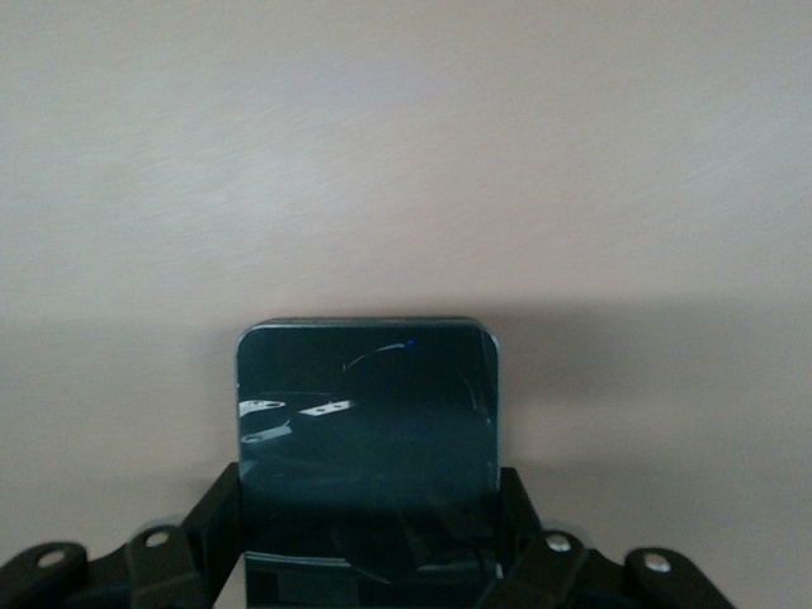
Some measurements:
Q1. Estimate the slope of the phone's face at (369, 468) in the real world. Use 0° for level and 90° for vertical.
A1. 3°.

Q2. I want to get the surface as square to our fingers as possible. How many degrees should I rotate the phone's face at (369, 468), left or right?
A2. Turn it right by 2°.

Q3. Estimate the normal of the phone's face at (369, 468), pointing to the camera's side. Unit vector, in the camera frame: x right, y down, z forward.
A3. [-0.03, 0.02, -1.00]

